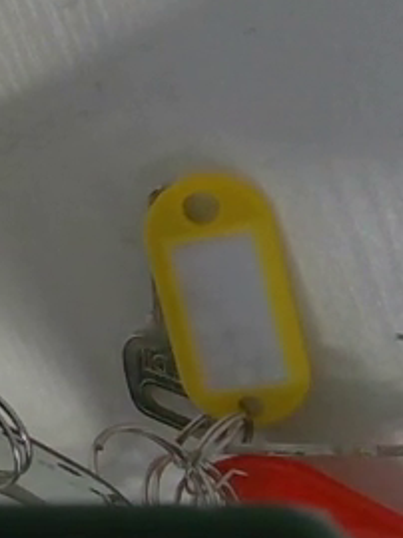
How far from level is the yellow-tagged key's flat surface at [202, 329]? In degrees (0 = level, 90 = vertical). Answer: 10°
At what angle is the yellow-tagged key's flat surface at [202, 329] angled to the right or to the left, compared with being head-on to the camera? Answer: 12° to the left
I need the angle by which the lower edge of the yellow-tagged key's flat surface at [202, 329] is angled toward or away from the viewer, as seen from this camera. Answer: 24° away from the viewer
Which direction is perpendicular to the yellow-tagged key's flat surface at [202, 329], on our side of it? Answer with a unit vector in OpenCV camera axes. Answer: [-0.18, 0.34, -0.92]
